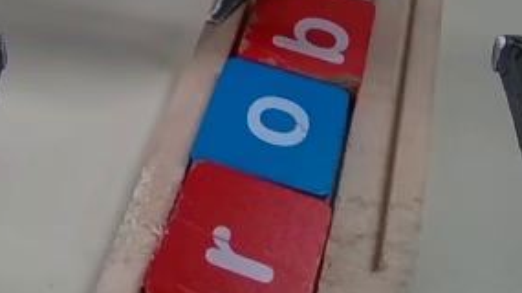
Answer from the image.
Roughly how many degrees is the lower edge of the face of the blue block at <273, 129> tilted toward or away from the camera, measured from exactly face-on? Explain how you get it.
Normal (right, down, forward): [0.16, -0.57, -0.81]
Result: toward by 37 degrees
